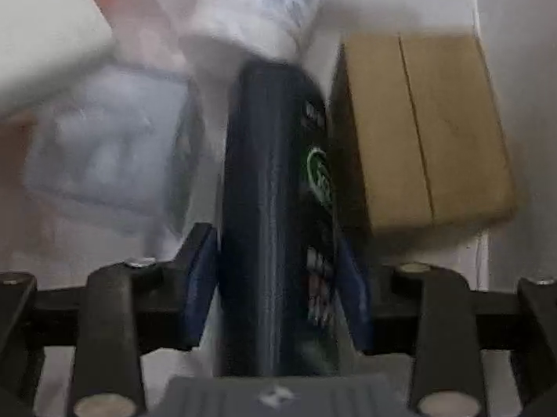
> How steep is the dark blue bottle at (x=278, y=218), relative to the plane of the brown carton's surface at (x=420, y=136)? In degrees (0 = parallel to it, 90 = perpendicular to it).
17 deg.
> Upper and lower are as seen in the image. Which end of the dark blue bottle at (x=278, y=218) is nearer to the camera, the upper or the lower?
The lower end.
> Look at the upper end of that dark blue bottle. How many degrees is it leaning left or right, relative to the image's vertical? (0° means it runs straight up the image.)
3 deg right.
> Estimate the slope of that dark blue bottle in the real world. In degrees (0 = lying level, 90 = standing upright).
18 deg.
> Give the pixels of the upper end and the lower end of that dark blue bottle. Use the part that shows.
(x=287, y=58) and (x=269, y=378)
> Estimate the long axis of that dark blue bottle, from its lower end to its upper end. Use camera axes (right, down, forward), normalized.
x=0.05, y=-0.86, z=0.51
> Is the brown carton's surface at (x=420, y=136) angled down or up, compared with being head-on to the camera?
Up.
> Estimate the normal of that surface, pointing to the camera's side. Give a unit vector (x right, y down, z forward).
x=0.00, y=-0.24, z=-0.97
